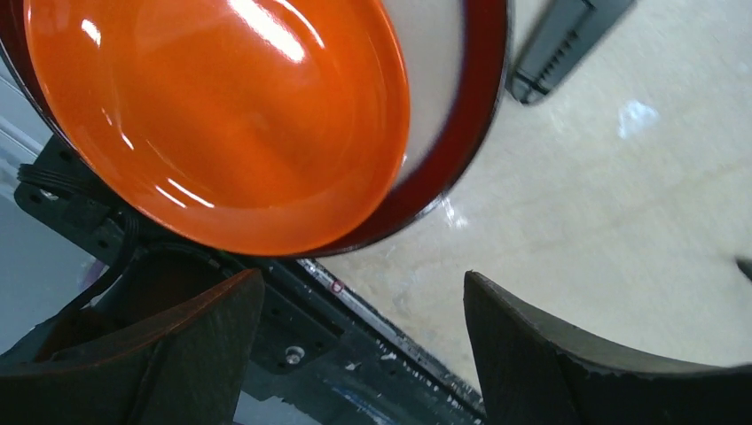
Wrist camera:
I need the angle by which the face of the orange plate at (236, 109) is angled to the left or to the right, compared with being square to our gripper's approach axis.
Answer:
To the left by 3 deg
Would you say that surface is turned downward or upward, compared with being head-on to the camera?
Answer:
Downward
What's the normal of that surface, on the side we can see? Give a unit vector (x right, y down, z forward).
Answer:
x=-0.06, y=0.52, z=-0.85
